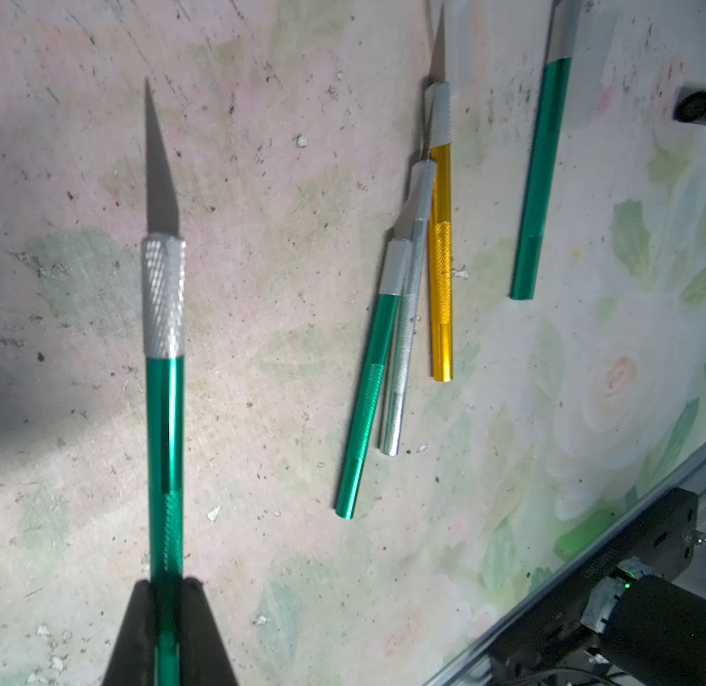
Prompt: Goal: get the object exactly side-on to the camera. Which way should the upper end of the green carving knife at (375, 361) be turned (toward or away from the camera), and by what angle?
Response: turn it away from the camera by 7 degrees

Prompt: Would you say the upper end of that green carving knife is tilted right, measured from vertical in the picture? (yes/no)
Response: yes

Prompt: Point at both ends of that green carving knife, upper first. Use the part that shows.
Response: (411, 193) and (342, 517)

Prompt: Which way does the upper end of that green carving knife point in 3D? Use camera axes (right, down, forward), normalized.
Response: x=0.18, y=-0.98, z=-0.08

